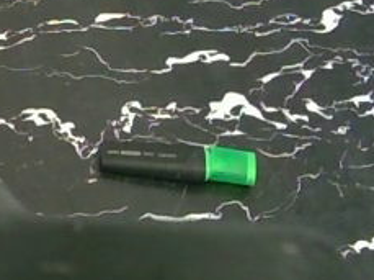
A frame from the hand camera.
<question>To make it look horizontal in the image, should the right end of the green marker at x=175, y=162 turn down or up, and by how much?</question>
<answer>turn it up by 5 degrees</answer>
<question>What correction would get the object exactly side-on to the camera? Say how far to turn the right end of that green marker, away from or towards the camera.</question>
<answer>turn it away from the camera by 3 degrees</answer>
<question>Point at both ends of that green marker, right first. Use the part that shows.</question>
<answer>x=255, y=170 and x=100, y=155</answer>
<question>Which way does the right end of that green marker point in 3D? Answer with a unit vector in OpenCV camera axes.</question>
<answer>[1.00, 0.06, -0.04]</answer>
